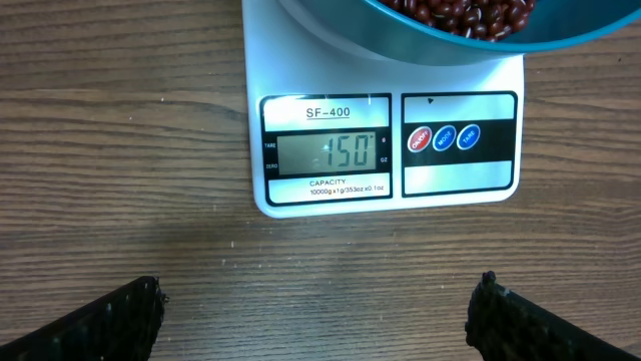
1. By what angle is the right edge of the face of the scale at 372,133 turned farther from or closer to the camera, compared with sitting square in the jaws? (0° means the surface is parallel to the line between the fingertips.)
farther by 8 degrees
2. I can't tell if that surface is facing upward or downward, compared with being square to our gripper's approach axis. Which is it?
up
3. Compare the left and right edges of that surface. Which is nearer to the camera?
left
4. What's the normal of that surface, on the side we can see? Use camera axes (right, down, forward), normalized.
[0.13, 0.11, -0.98]
